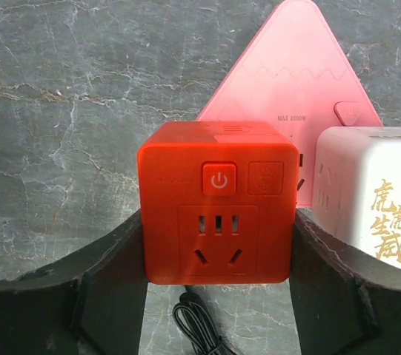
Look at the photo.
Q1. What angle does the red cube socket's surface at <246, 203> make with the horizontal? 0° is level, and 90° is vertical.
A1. 13°

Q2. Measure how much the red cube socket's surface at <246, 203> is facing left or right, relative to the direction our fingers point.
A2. 3° right

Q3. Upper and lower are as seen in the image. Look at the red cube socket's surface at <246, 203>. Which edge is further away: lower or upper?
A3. lower

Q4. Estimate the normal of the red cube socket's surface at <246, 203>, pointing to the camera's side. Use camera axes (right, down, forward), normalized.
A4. (-0.02, 0.23, -0.97)

